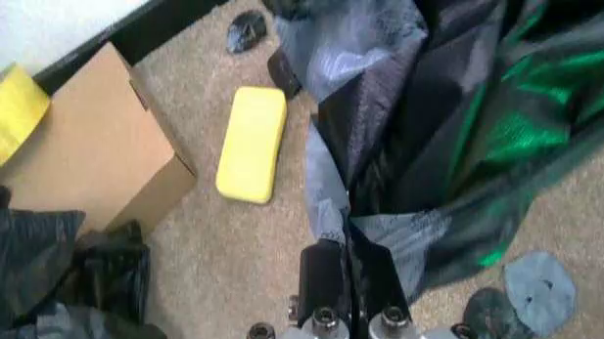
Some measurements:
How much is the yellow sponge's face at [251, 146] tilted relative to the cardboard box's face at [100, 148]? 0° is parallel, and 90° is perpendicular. 5°.
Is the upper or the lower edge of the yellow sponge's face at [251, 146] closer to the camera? Lower.
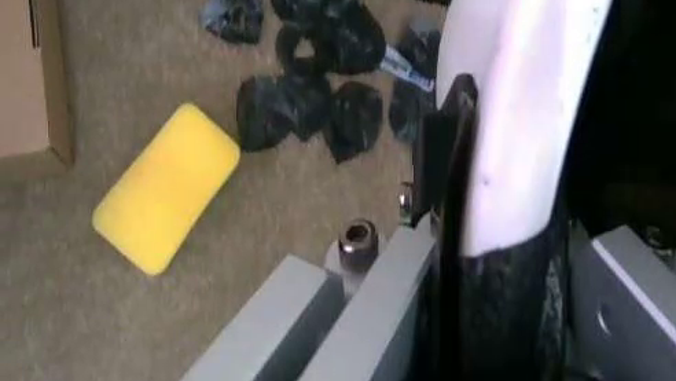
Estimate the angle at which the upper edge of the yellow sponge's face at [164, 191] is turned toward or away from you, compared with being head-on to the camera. 6° away.
